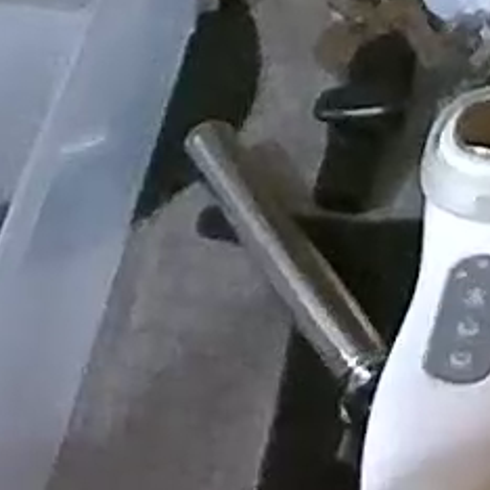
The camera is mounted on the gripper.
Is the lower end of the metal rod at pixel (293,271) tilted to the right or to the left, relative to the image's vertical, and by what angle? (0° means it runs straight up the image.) To the right by 36°.
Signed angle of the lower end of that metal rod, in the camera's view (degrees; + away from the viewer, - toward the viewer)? -40
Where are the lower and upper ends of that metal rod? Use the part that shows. (397,410) and (192,129)
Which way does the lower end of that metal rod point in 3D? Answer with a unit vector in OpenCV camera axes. (0.41, 0.63, -0.66)
